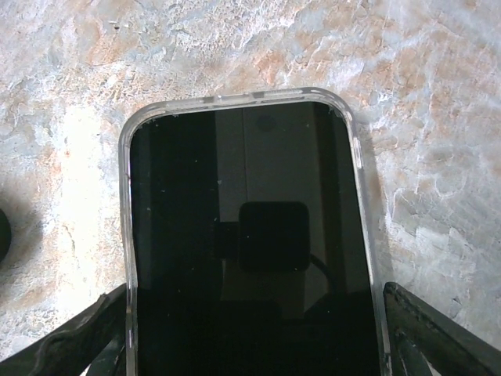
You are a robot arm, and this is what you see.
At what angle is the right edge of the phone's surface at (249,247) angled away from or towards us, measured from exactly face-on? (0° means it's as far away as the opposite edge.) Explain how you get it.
Normal (right, down, forward): x=-0.03, y=-0.11, z=-0.99
Result: 2° towards
